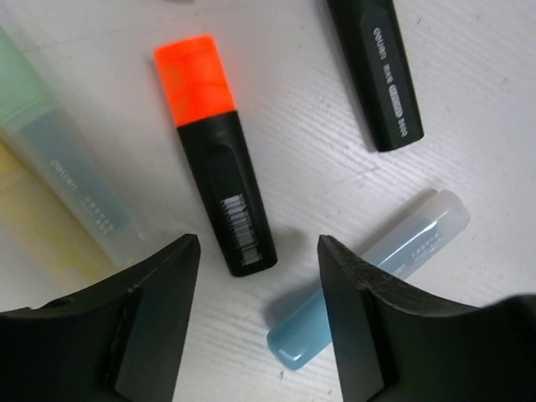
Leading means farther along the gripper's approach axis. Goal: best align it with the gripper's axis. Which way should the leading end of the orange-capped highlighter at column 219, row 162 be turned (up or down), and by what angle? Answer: Turn it down by 53 degrees
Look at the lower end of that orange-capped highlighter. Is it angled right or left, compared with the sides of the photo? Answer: Right
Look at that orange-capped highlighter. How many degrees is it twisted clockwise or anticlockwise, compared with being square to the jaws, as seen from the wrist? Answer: Anticlockwise by 19 degrees
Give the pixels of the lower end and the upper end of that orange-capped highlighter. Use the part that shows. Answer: column 254, row 272 and column 180, row 40
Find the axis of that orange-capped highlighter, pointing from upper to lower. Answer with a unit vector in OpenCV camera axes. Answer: x=0.28, y=0.93, z=0.22
